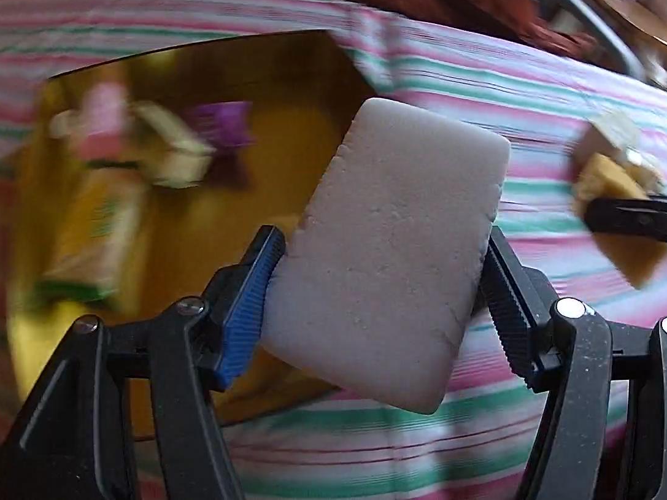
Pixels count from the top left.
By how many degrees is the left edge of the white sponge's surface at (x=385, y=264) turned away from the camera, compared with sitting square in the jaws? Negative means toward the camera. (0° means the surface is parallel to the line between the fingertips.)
0

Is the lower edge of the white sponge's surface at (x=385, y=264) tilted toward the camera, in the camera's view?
Yes

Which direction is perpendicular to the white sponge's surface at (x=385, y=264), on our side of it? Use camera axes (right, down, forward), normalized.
x=-0.10, y=-0.26, z=-0.96

